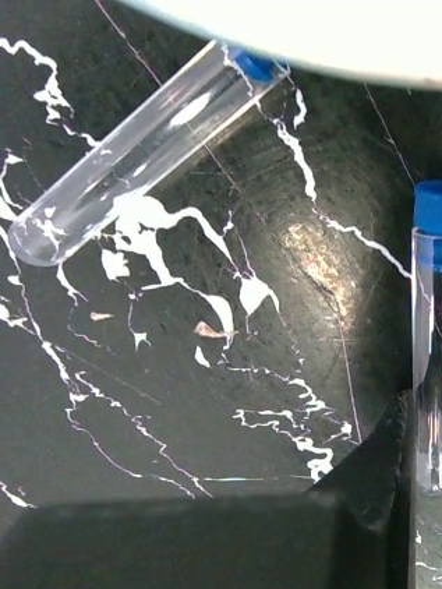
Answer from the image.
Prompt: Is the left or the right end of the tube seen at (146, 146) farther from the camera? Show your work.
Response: Ends: left (19, 258); right (264, 42)
Axis, right to left (right, down, forward): x=-0.68, y=0.55, z=0.49
Result: the left end

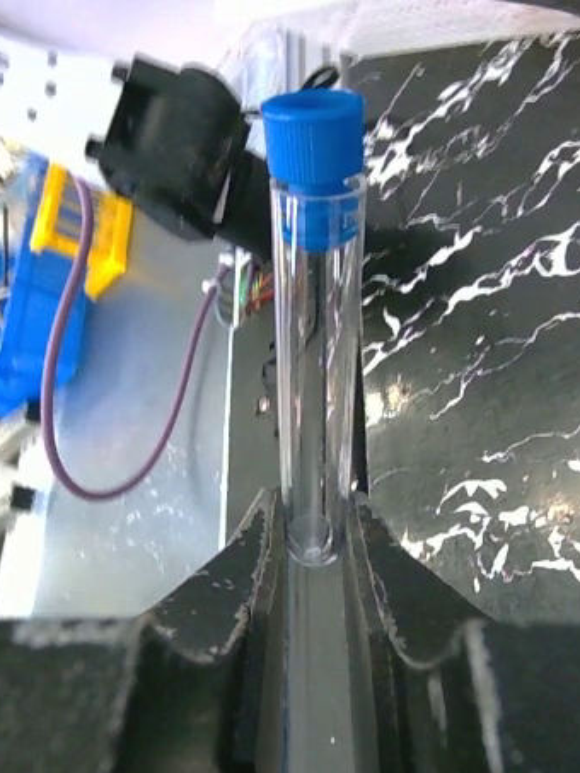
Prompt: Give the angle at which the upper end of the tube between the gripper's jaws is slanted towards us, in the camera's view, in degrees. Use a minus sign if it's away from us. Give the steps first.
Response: Ends: upper (315, 91); lower (320, 565)
Axis, lower to upper (right, down, forward): x=-0.03, y=-0.80, z=-0.60
Result: 37

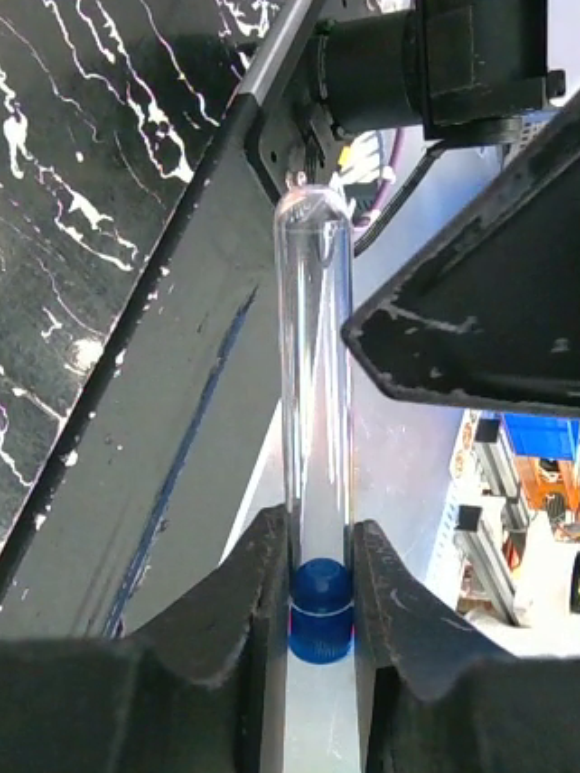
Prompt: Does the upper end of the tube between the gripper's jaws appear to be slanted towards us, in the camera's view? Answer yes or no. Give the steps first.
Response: Ends: upper (311, 186); lower (323, 662)
Axis, lower to upper (right, down, forward): x=-0.04, y=-0.96, z=-0.28
Result: yes

